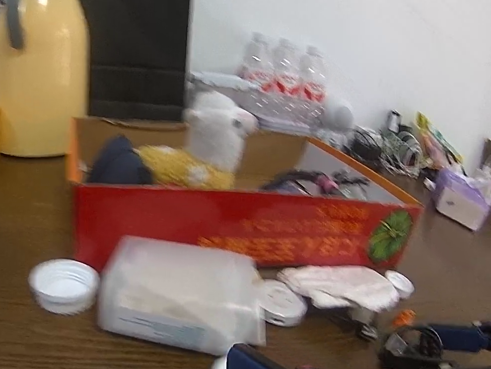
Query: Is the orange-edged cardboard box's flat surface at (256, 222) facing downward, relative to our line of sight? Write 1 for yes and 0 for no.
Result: 1
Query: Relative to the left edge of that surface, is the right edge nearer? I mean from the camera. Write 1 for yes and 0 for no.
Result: 0
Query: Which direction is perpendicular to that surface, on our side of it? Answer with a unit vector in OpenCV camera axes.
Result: [0.40, 0.41, -0.82]
